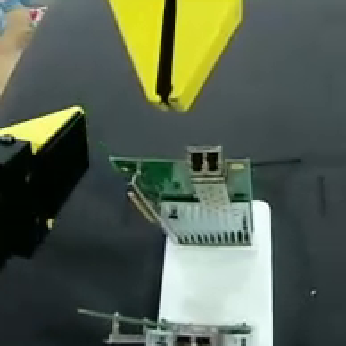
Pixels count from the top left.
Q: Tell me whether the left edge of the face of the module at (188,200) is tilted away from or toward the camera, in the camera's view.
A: away
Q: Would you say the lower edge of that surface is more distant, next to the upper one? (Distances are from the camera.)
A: yes
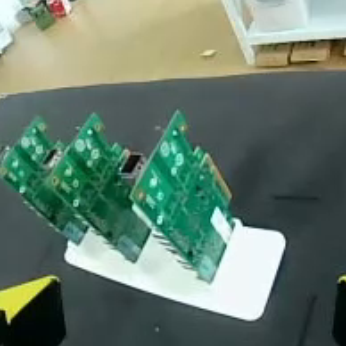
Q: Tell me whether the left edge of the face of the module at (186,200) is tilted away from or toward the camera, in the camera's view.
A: toward
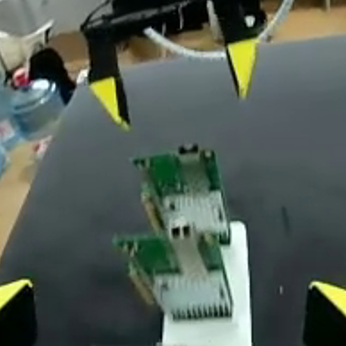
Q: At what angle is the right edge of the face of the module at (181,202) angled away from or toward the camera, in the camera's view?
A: 7° toward
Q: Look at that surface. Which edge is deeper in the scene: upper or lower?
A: lower
